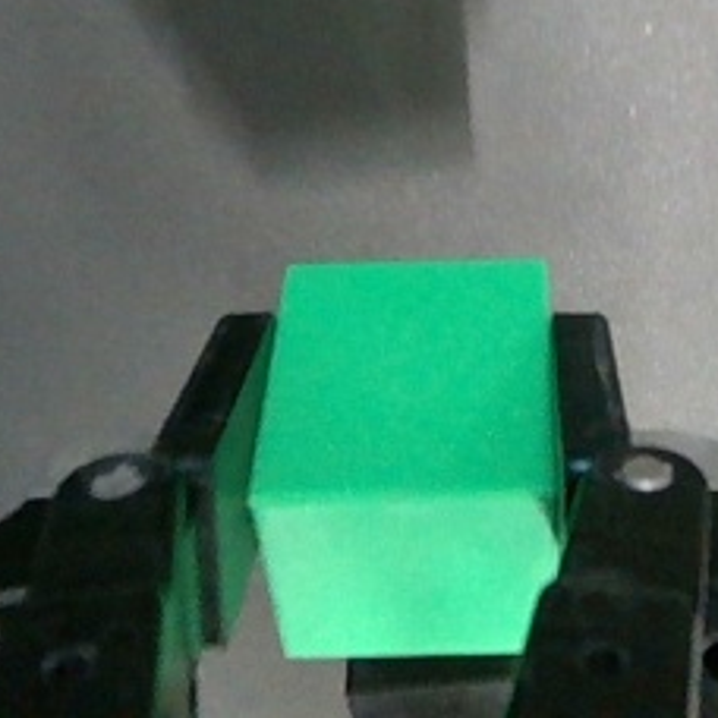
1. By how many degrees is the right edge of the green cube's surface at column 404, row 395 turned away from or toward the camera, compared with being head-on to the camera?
Toward the camera by 3 degrees.
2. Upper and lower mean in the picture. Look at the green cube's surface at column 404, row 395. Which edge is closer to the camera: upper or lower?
The lower edge.
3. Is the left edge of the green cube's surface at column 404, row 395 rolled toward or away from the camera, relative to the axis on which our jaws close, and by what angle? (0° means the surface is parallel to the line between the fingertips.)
Toward the camera by 1 degree.
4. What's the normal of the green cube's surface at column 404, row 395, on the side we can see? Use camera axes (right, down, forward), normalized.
x=-0.06, y=-0.62, z=-0.78
